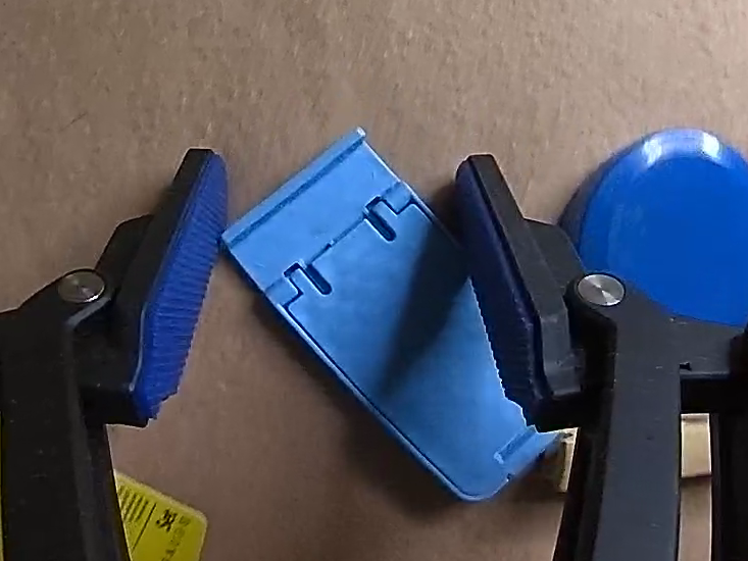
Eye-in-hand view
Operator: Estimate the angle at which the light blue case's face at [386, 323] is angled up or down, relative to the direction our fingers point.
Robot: 43° up
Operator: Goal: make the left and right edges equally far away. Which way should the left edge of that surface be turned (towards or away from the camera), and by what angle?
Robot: turn it 4° away from the camera
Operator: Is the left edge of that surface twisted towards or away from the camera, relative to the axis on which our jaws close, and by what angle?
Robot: 1° away
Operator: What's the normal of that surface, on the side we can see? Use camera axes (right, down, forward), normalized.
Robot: (0.05, -0.04, -1.00)
